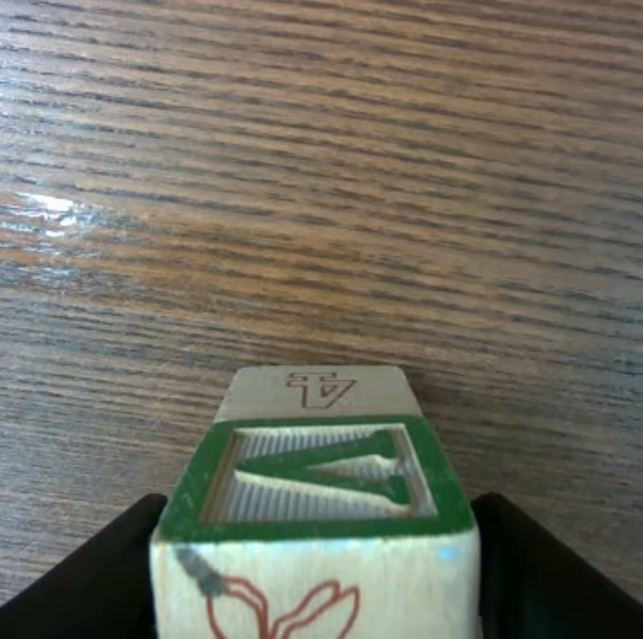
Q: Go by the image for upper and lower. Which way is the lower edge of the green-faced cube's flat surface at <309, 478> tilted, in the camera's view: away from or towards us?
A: towards
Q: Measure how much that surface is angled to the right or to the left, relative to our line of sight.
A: left by 3°
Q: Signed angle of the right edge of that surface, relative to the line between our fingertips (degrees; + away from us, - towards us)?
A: -2
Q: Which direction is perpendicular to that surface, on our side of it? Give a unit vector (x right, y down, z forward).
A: x=-0.02, y=-0.94, z=-0.34
